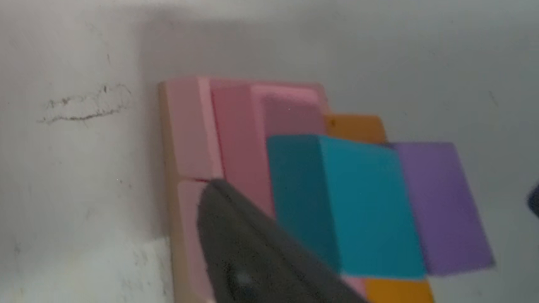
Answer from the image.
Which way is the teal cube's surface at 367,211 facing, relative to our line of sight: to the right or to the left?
to the right
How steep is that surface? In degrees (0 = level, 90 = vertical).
4 deg
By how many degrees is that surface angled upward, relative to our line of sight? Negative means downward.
6
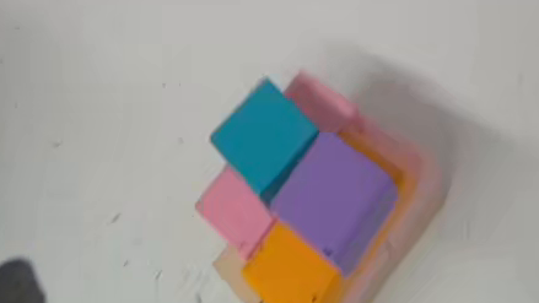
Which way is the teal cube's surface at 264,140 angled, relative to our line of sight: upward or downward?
upward
